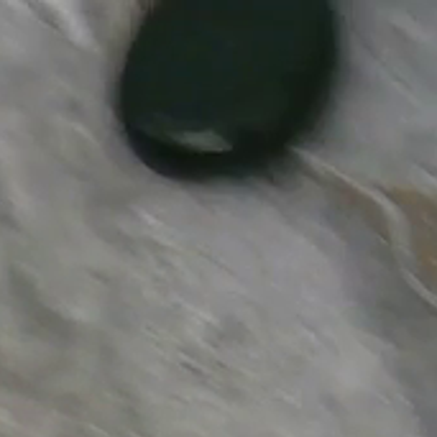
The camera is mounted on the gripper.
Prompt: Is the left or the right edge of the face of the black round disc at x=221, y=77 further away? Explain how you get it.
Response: Normal (right, down, forward): (-0.17, -0.38, -0.91)
Result: left

